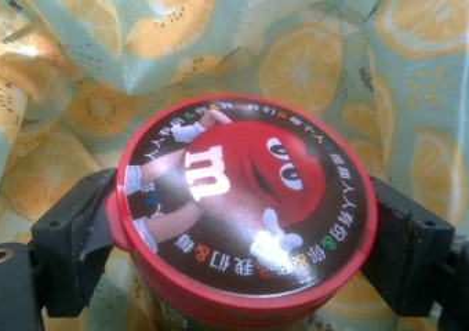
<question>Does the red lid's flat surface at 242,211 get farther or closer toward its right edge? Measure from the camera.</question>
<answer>farther</answer>
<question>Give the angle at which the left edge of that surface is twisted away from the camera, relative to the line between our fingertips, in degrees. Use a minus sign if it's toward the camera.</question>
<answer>-2</answer>
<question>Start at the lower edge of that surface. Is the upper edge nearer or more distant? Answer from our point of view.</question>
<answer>more distant</answer>
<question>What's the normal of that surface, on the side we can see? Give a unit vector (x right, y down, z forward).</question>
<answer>x=0.13, y=-0.61, z=-0.78</answer>
